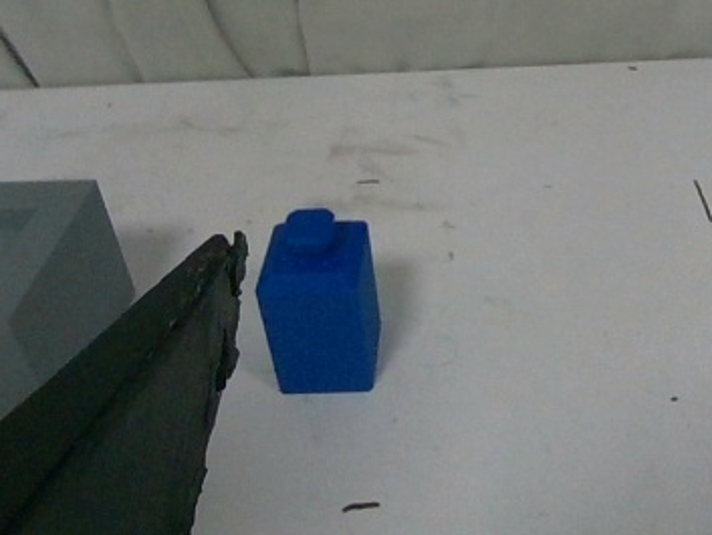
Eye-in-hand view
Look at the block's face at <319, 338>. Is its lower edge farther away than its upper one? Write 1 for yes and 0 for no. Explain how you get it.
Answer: Normal (right, down, forward): [-0.07, 0.73, -0.68]
Result: 1
